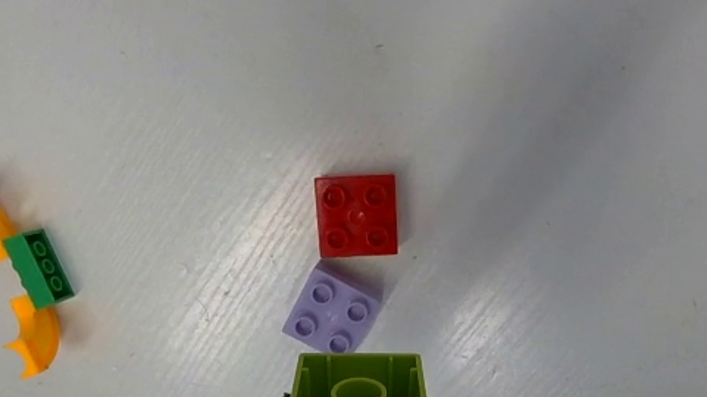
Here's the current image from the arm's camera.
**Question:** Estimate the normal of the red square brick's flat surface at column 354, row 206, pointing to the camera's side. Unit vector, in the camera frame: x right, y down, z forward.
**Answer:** [-0.03, 0.06, -1.00]

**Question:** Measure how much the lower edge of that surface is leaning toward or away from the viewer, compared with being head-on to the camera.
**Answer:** 4 deg away

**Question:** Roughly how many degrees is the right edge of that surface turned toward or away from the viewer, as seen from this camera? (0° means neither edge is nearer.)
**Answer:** 2 deg toward

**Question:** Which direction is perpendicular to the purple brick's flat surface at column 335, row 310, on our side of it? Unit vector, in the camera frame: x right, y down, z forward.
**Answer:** [-0.06, 0.05, -1.00]

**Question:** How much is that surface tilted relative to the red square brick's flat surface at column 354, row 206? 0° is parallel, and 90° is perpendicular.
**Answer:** 2 deg

